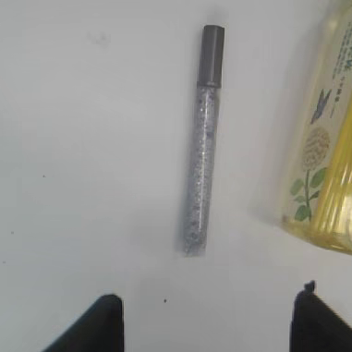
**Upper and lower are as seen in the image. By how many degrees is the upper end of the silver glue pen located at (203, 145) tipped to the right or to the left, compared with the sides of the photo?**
to the right by 6 degrees

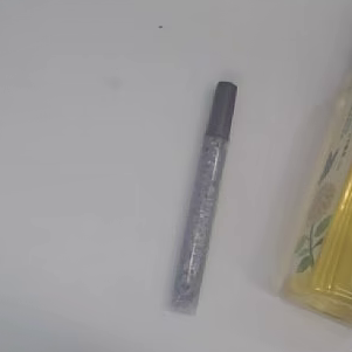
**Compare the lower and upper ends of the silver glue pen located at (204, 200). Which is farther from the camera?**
the upper end

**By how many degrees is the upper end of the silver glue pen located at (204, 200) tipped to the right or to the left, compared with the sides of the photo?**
to the right by 11 degrees

